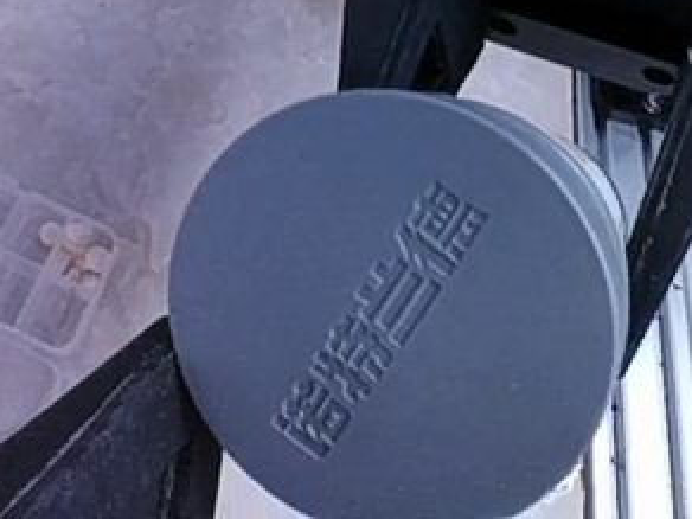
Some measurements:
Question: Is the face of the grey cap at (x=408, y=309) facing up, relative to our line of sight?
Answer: no

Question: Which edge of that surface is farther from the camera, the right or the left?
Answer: left

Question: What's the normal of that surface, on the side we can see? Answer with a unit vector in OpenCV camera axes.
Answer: [-0.30, 0.10, -0.95]

